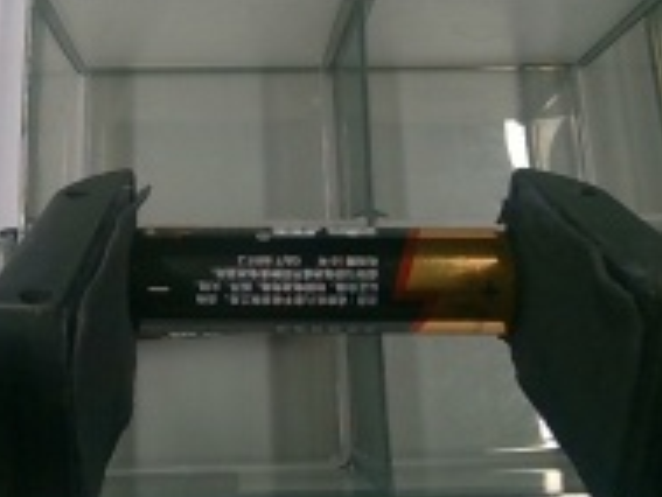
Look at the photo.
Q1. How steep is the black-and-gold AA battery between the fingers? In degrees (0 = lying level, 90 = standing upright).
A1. 1°.

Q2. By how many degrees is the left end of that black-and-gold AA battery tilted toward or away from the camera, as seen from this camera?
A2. Toward the camera by 6°.

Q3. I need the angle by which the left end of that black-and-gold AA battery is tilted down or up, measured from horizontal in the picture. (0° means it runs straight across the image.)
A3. 0°.

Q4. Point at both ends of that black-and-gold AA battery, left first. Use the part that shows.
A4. (131,281) and (513,284)

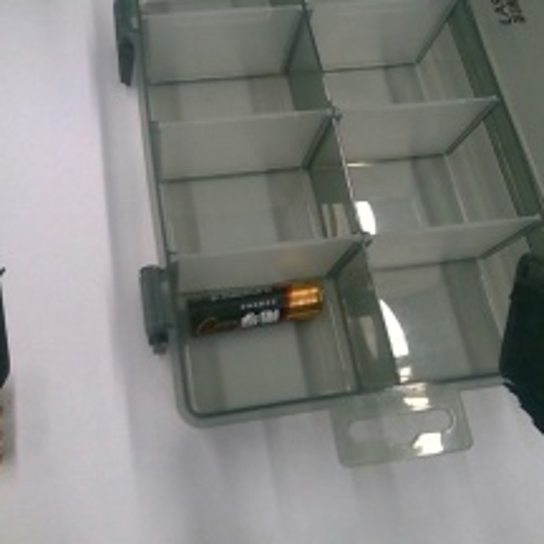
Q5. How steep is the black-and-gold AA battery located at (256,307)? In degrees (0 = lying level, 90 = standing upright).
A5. 4°.

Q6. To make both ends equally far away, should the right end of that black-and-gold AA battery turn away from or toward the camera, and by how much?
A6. Turn it toward the camera by 7°.

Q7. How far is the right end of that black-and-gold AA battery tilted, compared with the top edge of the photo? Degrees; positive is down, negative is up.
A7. -8

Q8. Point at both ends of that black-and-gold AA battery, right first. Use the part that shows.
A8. (323,297) and (190,317)

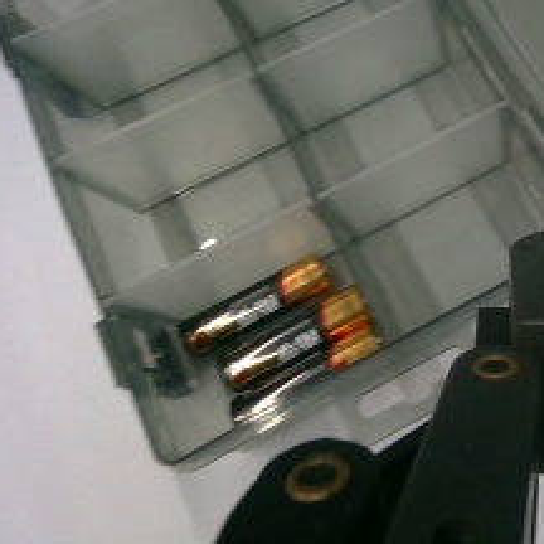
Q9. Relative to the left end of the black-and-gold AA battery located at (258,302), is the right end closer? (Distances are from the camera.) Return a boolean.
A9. True

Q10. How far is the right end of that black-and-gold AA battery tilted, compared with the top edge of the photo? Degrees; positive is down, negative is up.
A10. -28

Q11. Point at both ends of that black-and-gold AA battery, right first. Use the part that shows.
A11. (324,267) and (184,341)

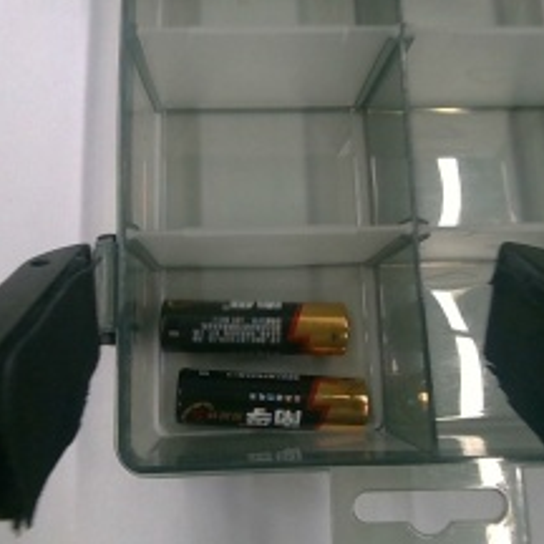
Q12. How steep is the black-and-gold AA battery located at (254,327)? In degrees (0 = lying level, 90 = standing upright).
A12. 6°.

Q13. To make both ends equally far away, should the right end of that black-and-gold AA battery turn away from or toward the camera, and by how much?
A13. Turn it away from the camera by 4°.

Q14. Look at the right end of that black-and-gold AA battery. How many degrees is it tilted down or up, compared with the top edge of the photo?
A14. Down by 2°.

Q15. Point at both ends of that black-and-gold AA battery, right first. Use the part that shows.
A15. (348,330) and (160,324)

